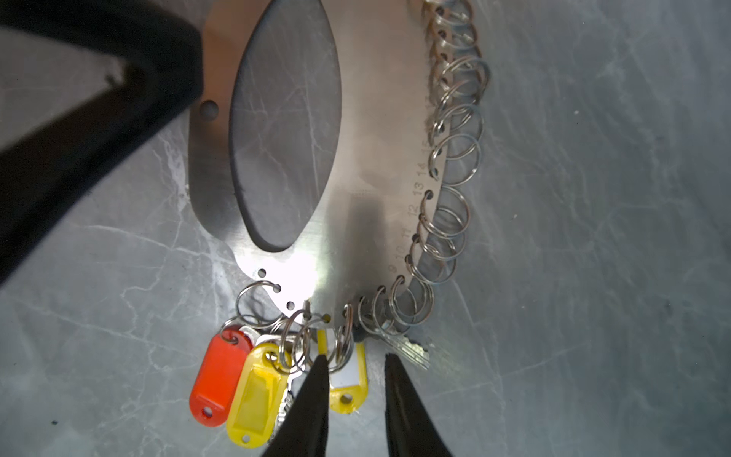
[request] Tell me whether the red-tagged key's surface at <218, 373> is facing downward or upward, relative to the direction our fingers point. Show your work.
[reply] Normal (right, down, forward): x=-0.02, y=0.03, z=-1.00
Fingers: x=-0.04, y=-0.48, z=0.88
Result: Upward
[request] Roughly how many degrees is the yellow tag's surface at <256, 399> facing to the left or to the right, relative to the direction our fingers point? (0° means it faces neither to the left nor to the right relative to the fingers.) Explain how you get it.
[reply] Normal (right, down, forward): x=0.05, y=-0.02, z=-1.00
Fingers: x=-0.04, y=-0.48, z=0.88
Result: 0 deg
